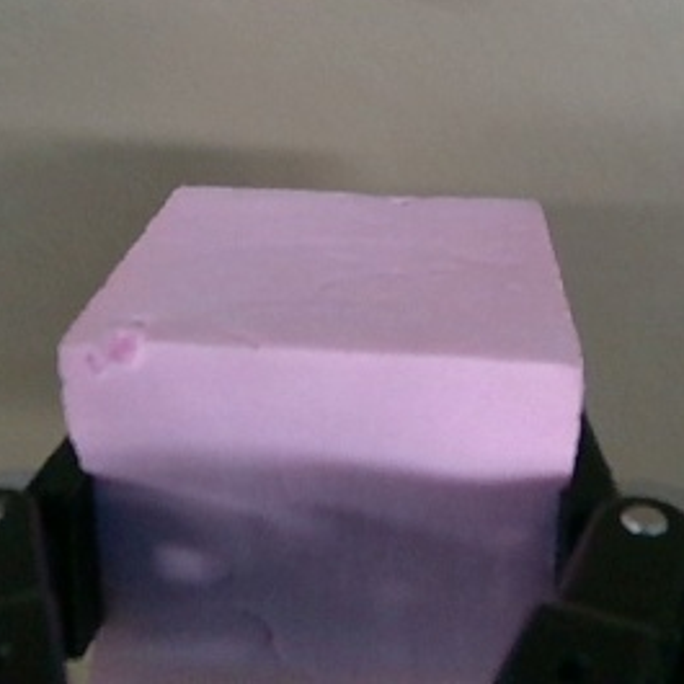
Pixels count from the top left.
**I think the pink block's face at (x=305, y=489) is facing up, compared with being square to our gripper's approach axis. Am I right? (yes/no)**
no

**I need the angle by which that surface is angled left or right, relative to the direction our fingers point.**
left by 2 degrees

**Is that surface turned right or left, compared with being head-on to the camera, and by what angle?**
left by 8 degrees

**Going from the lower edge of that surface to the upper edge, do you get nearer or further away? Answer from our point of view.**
nearer

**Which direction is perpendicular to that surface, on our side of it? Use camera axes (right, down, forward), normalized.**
(-0.09, 0.48, -0.87)

